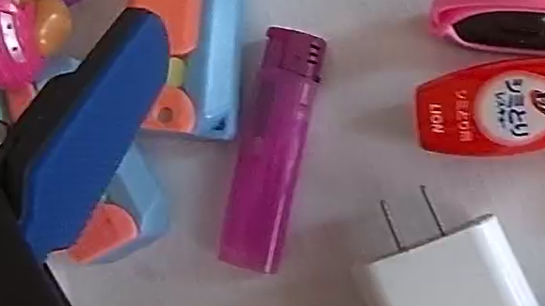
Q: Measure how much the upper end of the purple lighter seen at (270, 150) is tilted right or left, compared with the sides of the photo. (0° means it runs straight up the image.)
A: Right by 12 degrees
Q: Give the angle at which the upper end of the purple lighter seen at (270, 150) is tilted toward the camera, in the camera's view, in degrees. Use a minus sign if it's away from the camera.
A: -1
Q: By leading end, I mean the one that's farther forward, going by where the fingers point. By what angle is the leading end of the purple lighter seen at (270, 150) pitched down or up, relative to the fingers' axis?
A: Up by 42 degrees
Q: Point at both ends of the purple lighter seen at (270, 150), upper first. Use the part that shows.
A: (297, 29) and (246, 270)
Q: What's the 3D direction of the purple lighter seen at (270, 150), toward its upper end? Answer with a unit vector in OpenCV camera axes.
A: (0.22, -0.98, 0.01)
